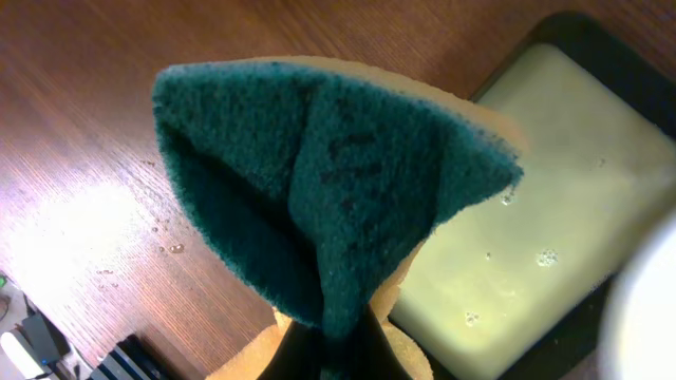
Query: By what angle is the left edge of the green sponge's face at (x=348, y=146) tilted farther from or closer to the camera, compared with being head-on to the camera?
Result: 0°.
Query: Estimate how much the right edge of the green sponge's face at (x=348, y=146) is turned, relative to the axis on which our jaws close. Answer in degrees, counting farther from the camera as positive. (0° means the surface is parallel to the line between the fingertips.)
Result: -2
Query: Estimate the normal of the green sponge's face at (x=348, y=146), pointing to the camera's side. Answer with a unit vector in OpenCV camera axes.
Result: x=-0.03, y=0.24, z=-0.97
